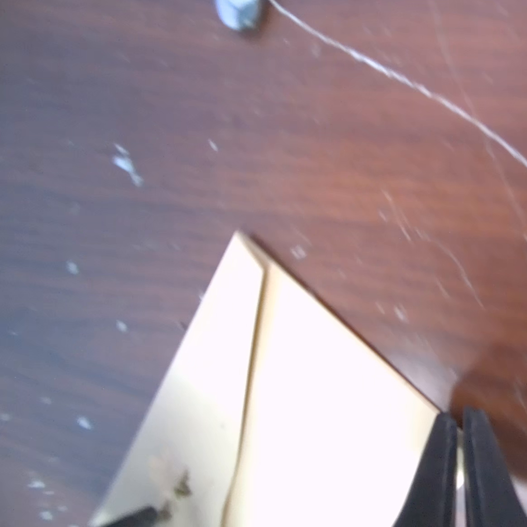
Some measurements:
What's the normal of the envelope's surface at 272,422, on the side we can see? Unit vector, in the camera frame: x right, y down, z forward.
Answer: [-0.66, 0.03, -0.75]
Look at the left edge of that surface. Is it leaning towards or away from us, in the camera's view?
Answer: away from us
